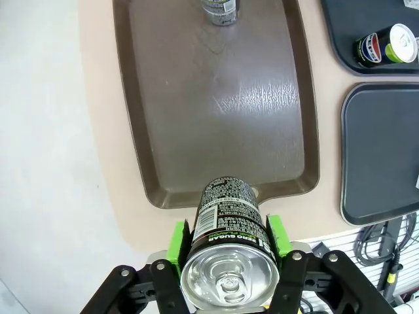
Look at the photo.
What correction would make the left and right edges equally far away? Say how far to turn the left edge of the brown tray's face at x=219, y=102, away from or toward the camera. turn it toward the camera by 3 degrees
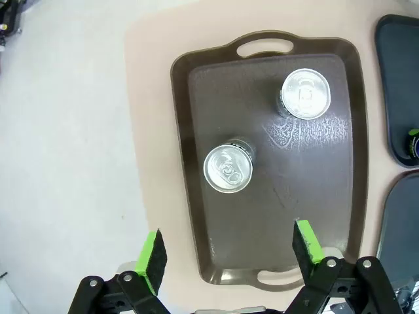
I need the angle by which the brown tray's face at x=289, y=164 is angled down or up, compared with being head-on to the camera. down by 12 degrees
